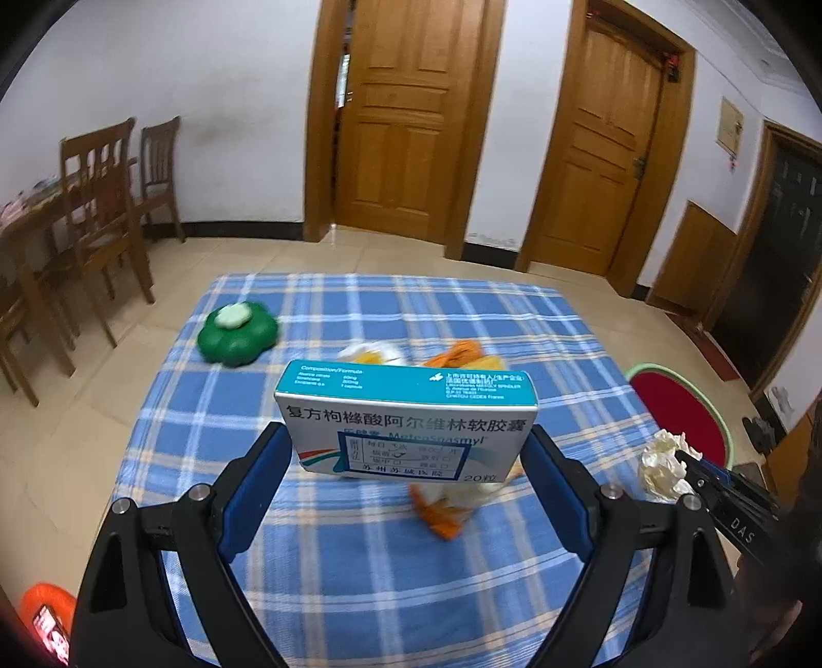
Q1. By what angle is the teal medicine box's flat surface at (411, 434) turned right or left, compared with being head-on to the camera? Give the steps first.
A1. Normal (right, down, forward): x=-0.05, y=0.55, z=-0.83
Result: 5° left.

